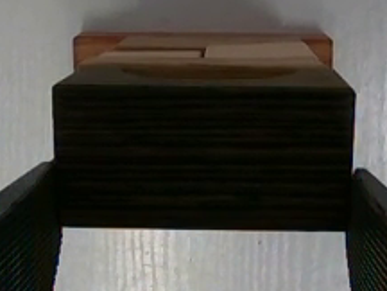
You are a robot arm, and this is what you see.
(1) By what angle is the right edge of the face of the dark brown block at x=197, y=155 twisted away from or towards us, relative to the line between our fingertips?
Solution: 2 degrees towards
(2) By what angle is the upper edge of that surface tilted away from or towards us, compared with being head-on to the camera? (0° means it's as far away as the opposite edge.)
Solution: 8 degrees towards
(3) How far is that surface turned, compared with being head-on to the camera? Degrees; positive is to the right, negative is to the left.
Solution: -6
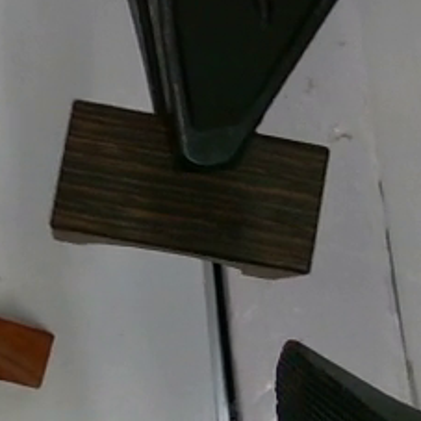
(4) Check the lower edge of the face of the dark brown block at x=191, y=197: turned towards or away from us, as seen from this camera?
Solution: towards
